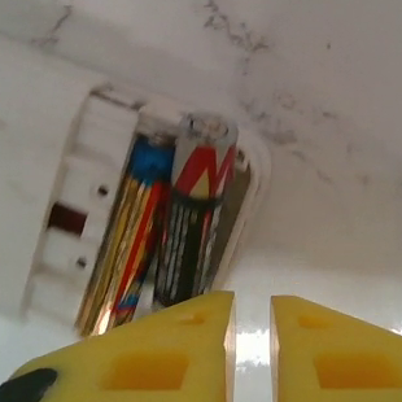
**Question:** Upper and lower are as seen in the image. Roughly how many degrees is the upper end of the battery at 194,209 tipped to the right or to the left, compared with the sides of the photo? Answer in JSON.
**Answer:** {"direction": "right", "degrees": 12}

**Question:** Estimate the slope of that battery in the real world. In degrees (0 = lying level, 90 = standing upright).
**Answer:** 1°

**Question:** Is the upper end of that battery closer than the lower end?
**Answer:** yes

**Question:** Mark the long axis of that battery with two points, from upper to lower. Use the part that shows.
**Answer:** 214,114 and 172,310

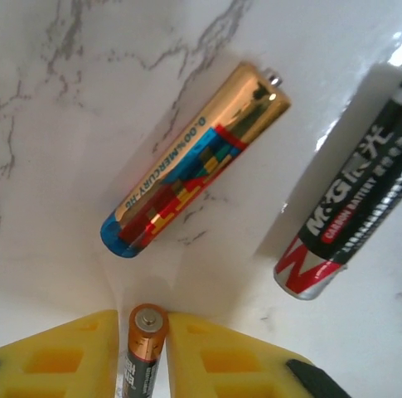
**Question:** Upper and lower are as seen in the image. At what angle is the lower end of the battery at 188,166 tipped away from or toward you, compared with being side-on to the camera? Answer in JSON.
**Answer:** {"direction": "away", "degrees": 24}

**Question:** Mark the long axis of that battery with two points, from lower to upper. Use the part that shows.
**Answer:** 111,250 and 274,72

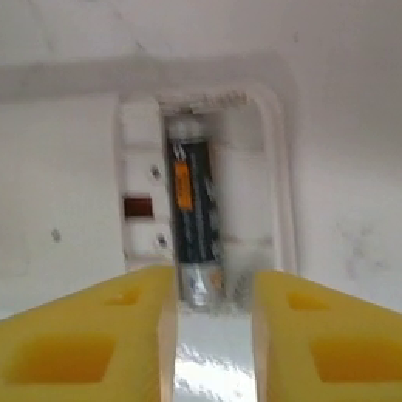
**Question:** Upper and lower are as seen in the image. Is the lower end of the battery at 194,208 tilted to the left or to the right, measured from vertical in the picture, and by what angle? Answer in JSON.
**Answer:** {"direction": "right", "degrees": 5}

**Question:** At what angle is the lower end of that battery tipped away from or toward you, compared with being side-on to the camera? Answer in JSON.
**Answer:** {"direction": "away", "degrees": 13}

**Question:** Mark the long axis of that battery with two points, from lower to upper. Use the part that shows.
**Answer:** 203,308 and 185,113

